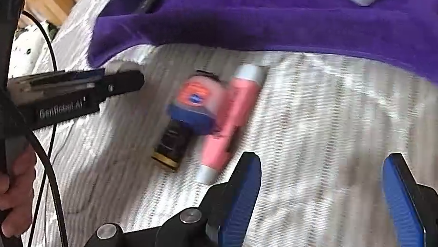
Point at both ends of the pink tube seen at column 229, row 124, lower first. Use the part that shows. column 205, row 185 and column 256, row 64
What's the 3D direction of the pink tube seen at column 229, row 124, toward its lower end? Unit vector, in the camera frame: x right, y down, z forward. (-0.41, 0.90, -0.18)
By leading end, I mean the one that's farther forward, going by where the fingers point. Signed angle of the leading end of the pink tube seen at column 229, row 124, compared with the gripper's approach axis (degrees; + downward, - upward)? -49
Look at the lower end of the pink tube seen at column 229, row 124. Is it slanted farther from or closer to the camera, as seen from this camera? Closer.
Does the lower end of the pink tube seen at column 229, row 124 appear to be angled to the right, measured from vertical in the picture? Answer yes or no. No.
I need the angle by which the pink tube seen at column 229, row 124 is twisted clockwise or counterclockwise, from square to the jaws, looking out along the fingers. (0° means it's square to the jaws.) CW by 22 degrees.
